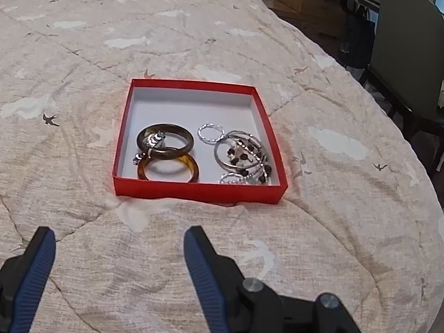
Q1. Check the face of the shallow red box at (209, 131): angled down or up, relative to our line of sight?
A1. up

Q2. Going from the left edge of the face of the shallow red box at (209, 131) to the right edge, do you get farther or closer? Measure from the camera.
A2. farther

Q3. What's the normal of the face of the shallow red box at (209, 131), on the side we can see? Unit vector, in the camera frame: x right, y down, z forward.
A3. x=0.19, y=-0.66, z=-0.73

